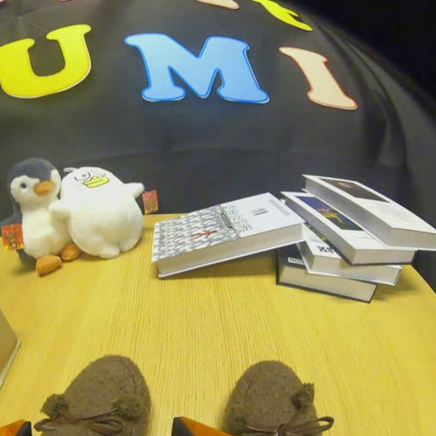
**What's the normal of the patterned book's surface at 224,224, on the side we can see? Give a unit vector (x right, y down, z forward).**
x=-0.27, y=-0.88, z=-0.40

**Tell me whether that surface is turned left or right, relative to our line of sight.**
left

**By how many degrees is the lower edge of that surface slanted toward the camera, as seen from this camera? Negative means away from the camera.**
64

